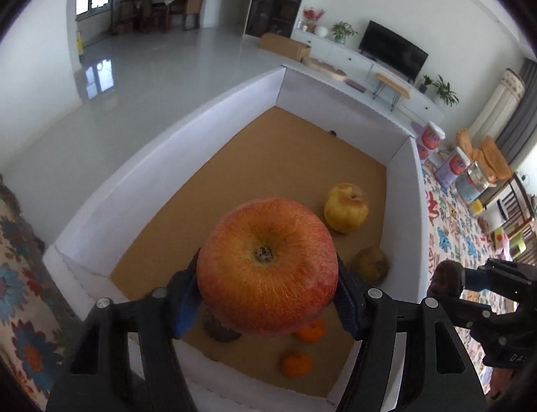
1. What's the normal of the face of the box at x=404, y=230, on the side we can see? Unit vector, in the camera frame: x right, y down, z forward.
[-0.88, -0.46, 0.11]
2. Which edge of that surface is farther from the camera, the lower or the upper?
the upper edge
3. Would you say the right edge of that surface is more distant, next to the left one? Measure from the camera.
no
